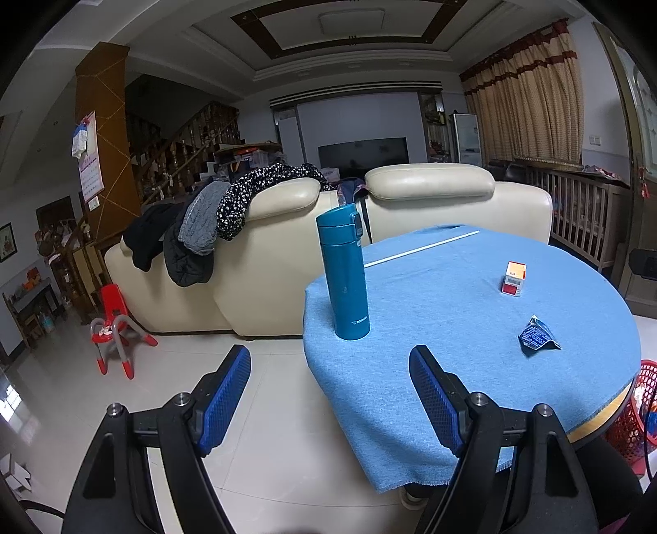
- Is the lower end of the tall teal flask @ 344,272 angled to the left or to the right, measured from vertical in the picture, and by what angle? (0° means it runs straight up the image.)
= Right by 8°
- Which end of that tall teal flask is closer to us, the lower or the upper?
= Upper
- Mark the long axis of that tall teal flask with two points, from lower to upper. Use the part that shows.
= 354,340 and 334,205
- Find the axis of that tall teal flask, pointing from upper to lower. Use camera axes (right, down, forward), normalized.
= [0.16, 0.90, 0.41]
